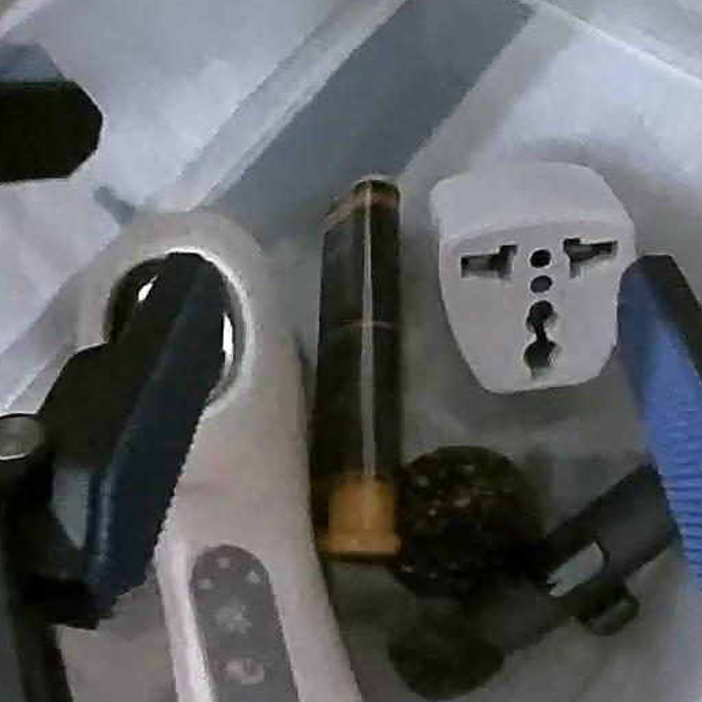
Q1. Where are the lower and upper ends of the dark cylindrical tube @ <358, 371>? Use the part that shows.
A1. <356, 564> and <363, 177>

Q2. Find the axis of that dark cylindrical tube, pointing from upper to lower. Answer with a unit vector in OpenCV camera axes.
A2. x=-0.03, y=0.94, z=-0.34

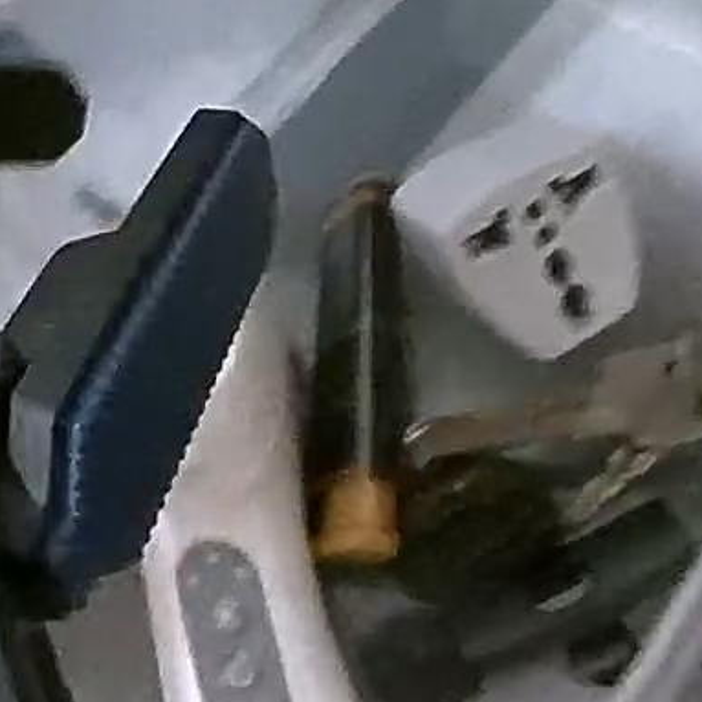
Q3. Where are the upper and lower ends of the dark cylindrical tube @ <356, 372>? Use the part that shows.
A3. <363, 177> and <353, 565>

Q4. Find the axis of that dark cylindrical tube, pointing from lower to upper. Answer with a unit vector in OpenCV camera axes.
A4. x=0.05, y=-0.91, z=0.41

